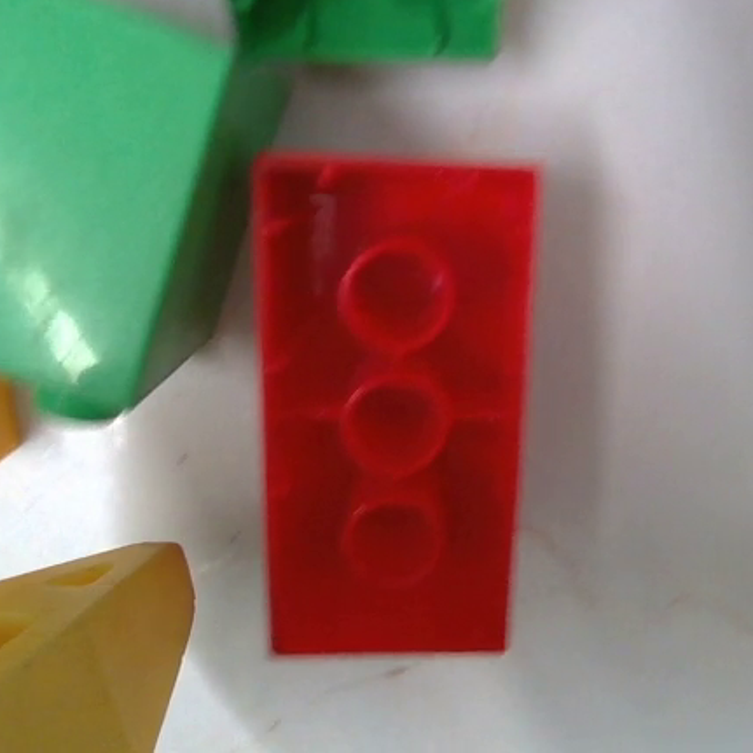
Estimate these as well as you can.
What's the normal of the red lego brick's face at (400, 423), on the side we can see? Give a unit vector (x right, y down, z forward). [-0.06, 0.27, -0.96]
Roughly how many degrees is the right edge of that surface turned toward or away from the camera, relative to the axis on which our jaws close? 5° away from the camera.
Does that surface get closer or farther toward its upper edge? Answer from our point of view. Closer.
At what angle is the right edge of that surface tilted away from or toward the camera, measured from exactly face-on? 1° toward the camera.
